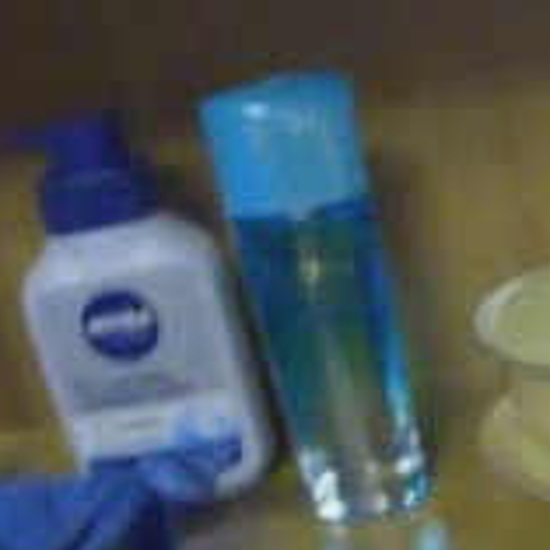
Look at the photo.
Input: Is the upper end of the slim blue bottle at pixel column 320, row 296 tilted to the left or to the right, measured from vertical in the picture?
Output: left
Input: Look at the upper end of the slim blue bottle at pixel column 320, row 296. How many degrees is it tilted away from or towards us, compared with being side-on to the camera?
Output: towards by 27 degrees
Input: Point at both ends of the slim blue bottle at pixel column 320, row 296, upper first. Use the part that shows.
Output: column 269, row 76 and column 380, row 514
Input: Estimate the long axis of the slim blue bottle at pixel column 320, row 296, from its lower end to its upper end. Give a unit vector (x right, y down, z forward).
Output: (-0.21, -0.89, -0.40)
